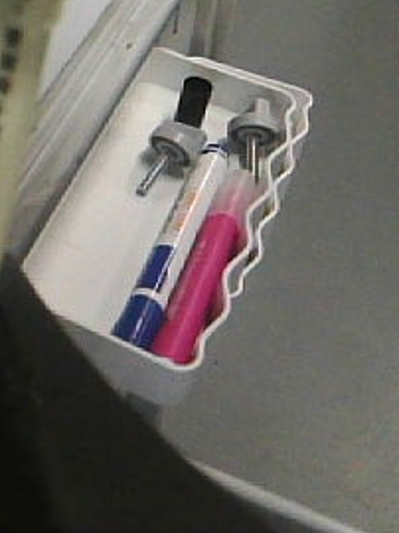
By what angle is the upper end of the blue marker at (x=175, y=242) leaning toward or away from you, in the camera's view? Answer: 46 degrees away from me
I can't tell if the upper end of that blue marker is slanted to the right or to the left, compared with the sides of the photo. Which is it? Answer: to the right
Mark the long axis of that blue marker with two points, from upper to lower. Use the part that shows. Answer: (x=220, y=142) and (x=130, y=344)
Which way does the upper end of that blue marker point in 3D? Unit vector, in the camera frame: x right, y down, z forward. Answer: x=0.28, y=-0.65, z=0.70
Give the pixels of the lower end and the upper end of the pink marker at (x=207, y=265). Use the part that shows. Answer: (x=168, y=361) and (x=246, y=171)
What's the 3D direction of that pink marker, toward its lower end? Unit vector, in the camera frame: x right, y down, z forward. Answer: x=-0.29, y=0.65, z=-0.70
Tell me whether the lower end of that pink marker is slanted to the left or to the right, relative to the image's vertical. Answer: to the left
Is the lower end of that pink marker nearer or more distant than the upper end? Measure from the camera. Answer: nearer
